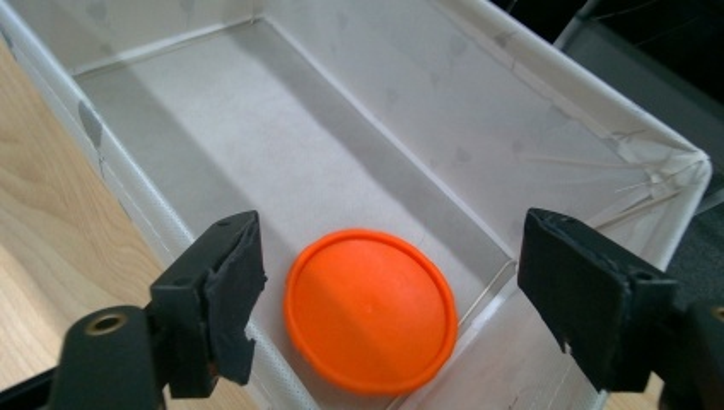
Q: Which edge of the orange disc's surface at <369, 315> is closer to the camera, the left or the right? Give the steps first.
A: Normal (right, down, forward): [0.18, -0.43, -0.89]
Result: left
